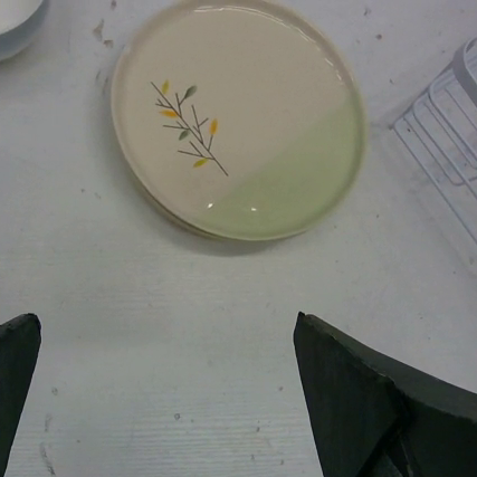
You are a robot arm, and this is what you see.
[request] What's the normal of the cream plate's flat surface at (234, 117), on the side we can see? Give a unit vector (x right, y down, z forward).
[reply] x=0.30, y=-0.23, z=-0.92
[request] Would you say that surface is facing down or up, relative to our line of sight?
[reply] Up
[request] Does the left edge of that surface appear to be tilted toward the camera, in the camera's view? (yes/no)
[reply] Yes
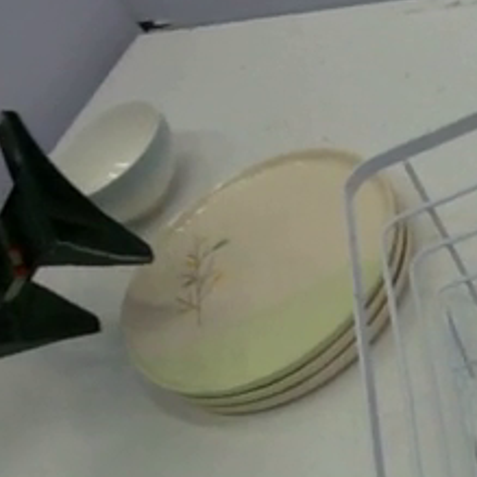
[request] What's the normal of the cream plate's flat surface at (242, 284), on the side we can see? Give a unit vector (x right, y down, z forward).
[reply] x=-0.51, y=-0.64, z=-0.58
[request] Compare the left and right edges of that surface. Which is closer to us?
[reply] The right edge
